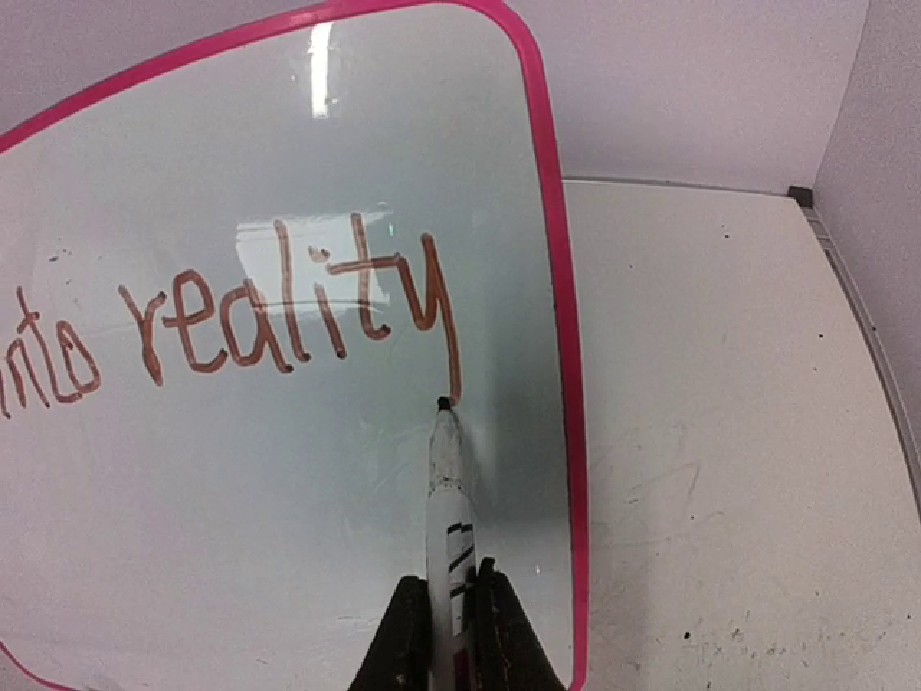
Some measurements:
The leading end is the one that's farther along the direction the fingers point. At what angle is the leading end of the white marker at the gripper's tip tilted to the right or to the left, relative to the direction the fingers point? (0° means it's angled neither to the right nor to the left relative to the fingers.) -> to the left by 1 deg
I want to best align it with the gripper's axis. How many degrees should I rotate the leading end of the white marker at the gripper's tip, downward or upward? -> turn it upward by 3 deg
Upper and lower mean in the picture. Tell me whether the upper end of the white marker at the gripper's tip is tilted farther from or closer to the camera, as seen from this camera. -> farther from the camera
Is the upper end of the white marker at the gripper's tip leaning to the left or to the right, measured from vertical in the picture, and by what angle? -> to the left by 1 deg
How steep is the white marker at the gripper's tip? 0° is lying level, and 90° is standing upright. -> 28 deg
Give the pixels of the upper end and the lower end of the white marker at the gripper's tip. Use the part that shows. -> x=447, y=397 and x=454, y=690
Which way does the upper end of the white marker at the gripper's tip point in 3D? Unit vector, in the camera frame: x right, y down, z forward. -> x=-0.04, y=-0.39, z=0.92
